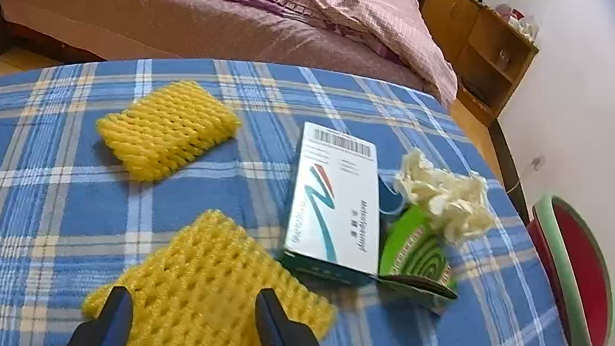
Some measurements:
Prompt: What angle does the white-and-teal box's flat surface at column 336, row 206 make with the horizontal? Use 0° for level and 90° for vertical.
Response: 7 deg

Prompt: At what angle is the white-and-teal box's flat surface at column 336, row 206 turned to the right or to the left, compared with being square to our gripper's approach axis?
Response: to the right by 1 deg

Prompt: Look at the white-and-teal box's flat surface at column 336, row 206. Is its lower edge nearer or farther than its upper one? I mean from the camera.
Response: nearer

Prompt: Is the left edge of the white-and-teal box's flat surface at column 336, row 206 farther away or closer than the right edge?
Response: closer

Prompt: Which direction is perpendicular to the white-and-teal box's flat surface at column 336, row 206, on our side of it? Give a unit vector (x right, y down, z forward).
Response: x=0.31, y=-0.60, z=-0.74

